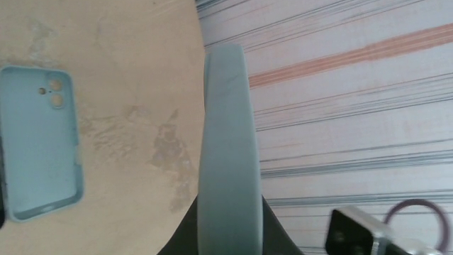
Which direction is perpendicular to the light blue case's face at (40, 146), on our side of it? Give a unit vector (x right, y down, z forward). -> (0.88, -0.14, -0.45)
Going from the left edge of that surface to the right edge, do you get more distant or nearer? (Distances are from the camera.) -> More distant.
